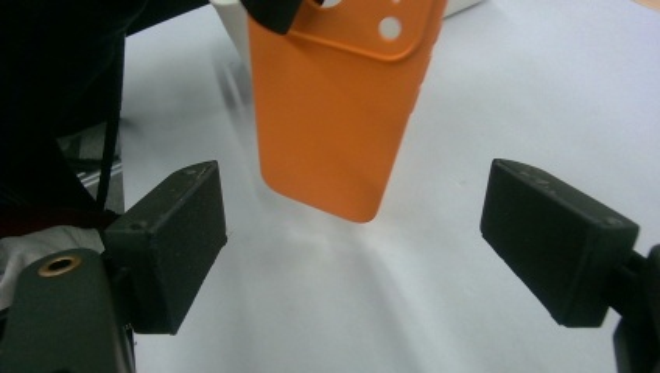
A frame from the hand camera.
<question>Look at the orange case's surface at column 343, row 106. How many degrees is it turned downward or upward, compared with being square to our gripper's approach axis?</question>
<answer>Downward by 29°</answer>
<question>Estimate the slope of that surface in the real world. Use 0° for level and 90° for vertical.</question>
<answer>78°</answer>
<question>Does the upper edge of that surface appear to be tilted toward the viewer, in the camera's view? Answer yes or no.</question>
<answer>Yes</answer>
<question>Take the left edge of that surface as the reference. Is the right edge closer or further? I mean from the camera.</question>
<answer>Closer</answer>
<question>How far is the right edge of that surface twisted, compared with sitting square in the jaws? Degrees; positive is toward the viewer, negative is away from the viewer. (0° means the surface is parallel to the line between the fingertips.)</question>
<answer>15</answer>
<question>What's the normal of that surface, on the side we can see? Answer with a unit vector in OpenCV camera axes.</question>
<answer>x=-0.26, y=0.70, z=-0.67</answer>
